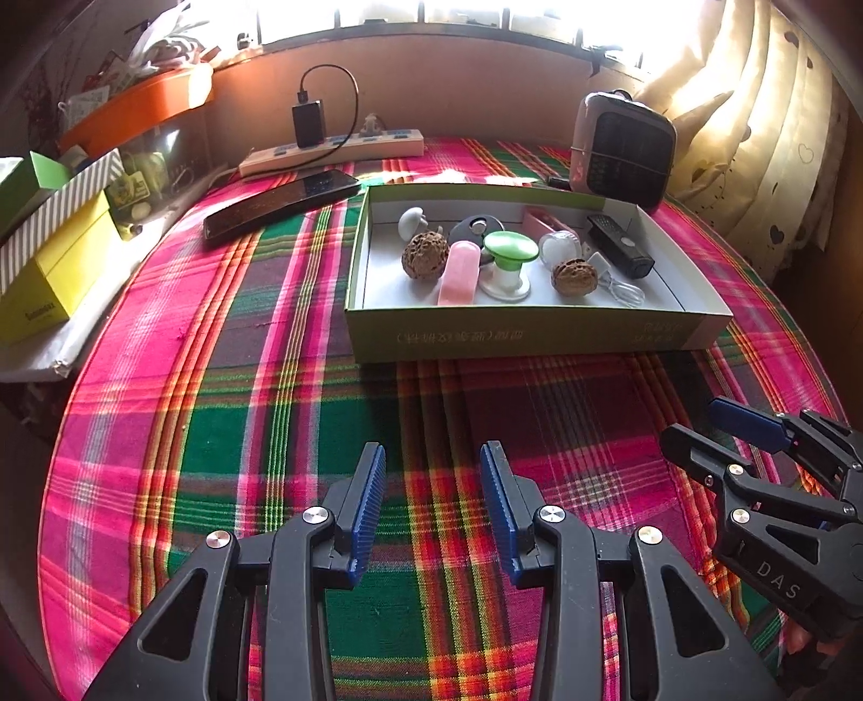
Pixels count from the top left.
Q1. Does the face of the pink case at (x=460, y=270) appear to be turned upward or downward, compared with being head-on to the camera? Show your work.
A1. Normal (right, down, forward): (0.03, -0.47, -0.88)
Result: Up.

